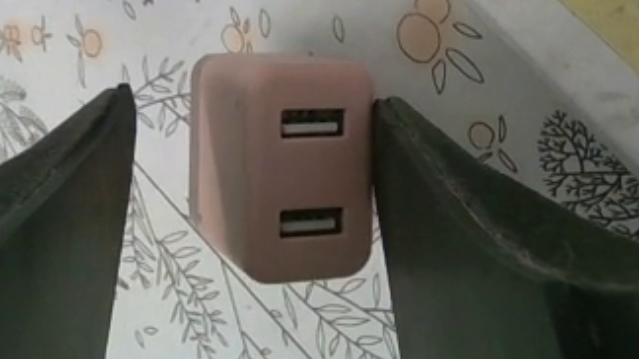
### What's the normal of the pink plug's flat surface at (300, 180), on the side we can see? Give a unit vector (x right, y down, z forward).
[0.32, 0.20, -0.93]

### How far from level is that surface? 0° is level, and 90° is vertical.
53°.

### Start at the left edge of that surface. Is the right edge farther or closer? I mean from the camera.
Farther.

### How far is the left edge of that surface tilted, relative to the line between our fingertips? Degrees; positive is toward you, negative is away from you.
14

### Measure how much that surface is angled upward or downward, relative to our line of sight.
12° down.

